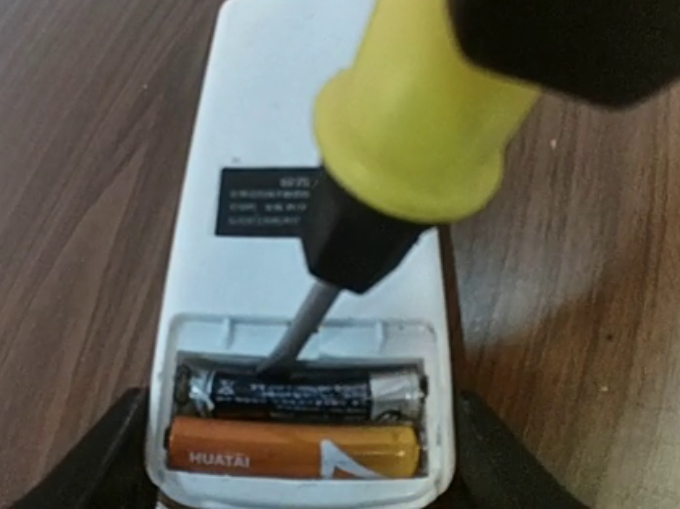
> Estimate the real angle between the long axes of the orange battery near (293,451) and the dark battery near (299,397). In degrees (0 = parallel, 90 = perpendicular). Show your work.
Ends: right (418,451); left (168,441)
Axis, left to right (right, down, forward): x=0.99, y=0.04, z=0.10
Other ends: right (425,392); left (174,392)
Other axis, left to right: x=1.00, y=-0.01, z=0.06
Result: 4 deg
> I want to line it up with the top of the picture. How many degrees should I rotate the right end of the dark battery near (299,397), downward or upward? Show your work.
Ends: right (425,392); left (174,392)
Result: 0 deg
